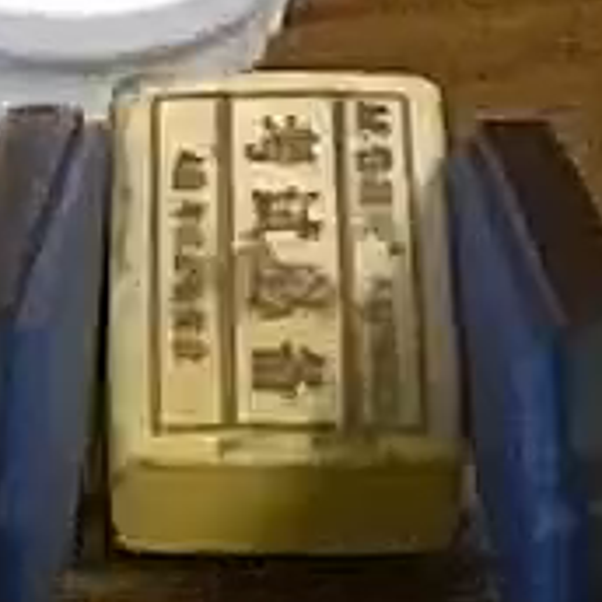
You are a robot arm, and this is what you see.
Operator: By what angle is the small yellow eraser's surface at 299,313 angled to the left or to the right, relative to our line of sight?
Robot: left by 4°
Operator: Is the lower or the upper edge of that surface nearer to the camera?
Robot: lower
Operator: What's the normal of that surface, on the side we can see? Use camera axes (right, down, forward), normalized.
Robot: x=-0.06, y=-0.63, z=-0.78
